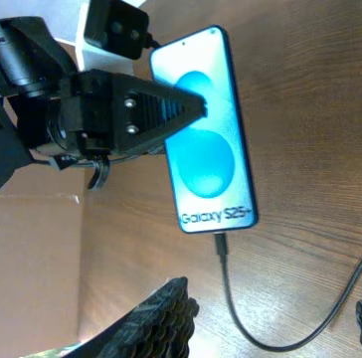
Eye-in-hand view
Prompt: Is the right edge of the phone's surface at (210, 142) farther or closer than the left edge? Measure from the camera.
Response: Closer.

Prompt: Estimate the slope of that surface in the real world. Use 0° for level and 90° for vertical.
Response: 25°.

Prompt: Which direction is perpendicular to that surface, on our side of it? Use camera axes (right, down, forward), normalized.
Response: [-0.62, 0.10, -0.78]

